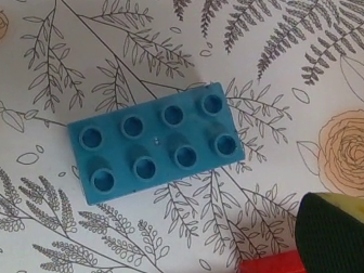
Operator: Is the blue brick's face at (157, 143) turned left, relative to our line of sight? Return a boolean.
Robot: false
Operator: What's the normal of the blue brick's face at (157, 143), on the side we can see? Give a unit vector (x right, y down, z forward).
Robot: (0.27, -0.02, -0.96)
